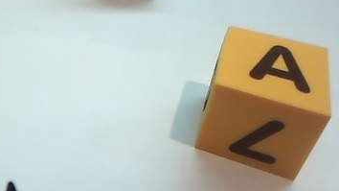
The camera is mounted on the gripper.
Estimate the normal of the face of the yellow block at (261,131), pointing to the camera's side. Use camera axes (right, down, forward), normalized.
(-0.22, 0.69, -0.69)
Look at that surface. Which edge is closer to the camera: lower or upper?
The upper edge
